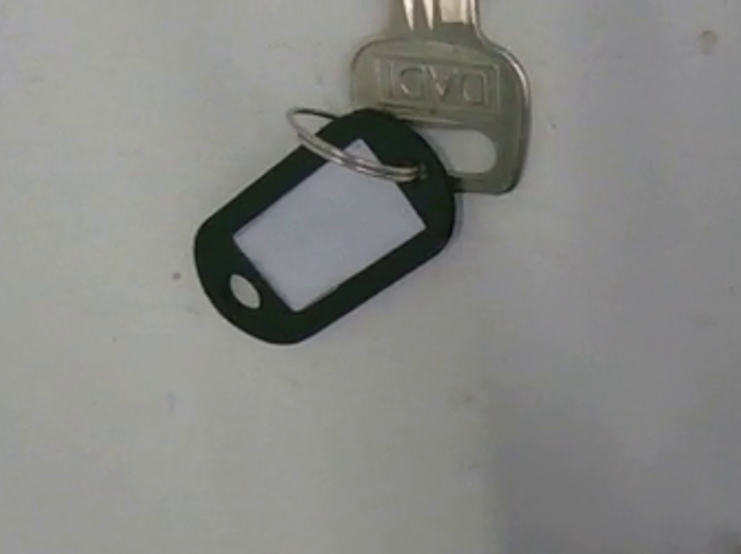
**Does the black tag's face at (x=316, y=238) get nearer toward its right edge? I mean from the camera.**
Yes

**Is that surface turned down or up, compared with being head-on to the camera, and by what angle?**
24 deg down

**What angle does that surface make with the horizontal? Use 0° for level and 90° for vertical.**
3 deg

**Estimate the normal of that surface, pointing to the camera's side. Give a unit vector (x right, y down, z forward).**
[-0.48, 0.38, -0.79]

